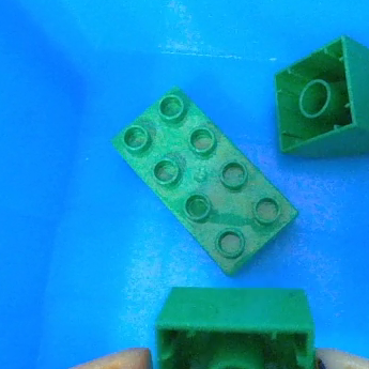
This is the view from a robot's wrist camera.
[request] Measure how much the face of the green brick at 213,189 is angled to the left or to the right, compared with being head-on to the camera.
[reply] left by 6°
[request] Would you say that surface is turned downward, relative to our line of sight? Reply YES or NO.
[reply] NO
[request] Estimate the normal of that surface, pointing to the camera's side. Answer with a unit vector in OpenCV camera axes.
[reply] (-0.17, -0.19, -0.97)
